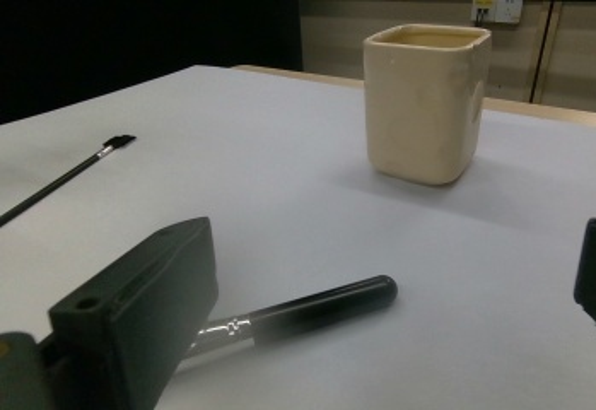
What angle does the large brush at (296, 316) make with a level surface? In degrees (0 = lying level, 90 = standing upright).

3°

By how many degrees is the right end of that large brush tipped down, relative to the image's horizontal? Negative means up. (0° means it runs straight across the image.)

-15

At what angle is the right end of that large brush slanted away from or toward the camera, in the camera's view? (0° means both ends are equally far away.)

3° away

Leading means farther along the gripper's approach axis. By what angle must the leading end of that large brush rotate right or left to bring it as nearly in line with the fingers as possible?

Turn it 71° left

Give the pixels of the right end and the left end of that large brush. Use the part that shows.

(397, 289) and (181, 346)

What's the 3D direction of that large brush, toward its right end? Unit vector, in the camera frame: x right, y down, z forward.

x=0.98, y=-0.18, z=0.12

